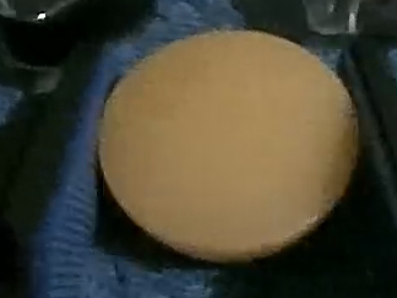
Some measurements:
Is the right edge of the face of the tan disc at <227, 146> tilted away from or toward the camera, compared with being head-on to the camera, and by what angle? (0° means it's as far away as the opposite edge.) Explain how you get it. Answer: Normal (right, down, forward): (-0.09, -0.40, -0.91)
Result: toward by 4°
